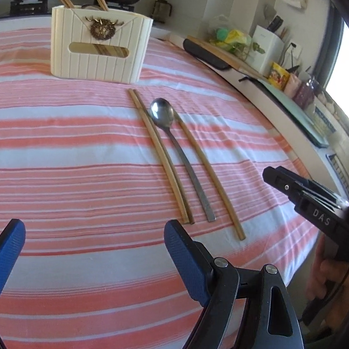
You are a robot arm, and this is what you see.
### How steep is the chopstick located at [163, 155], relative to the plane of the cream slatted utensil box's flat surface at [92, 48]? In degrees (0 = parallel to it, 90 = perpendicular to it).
84°

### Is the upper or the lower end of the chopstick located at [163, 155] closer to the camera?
Lower

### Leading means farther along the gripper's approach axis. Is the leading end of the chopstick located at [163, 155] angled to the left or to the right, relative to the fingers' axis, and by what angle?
7° left

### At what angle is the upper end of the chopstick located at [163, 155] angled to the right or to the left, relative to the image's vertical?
24° left

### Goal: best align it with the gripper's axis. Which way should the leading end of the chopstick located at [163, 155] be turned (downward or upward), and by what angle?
Turn it 36° down

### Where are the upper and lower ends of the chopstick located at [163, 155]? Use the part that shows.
[130, 88] and [190, 224]

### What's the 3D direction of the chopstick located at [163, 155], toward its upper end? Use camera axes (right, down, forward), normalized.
[-0.34, -0.79, 0.50]

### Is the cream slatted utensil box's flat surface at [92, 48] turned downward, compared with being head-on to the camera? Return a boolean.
True

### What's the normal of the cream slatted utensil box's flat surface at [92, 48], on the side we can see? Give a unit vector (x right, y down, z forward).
[0.25, 0.79, -0.56]

